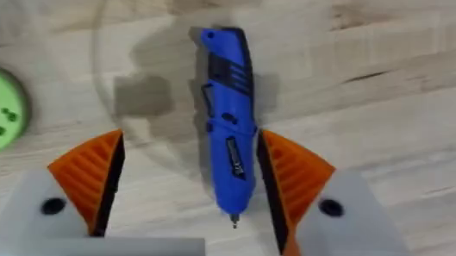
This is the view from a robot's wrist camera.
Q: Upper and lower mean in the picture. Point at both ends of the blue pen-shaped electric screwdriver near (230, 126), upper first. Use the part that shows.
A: (228, 26) and (232, 227)
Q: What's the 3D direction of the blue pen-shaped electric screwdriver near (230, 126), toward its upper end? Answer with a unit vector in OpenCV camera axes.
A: [-0.02, -0.97, -0.23]
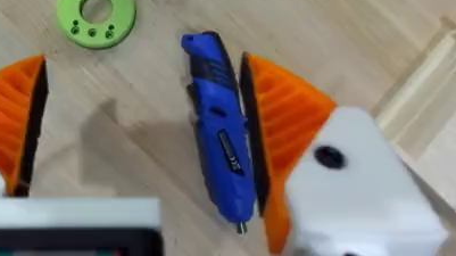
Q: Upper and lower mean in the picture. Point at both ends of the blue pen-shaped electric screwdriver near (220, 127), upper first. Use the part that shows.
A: (204, 31) and (237, 233)
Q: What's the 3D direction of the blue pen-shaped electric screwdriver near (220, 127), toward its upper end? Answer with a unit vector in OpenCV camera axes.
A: [-0.14, -0.99, -0.05]
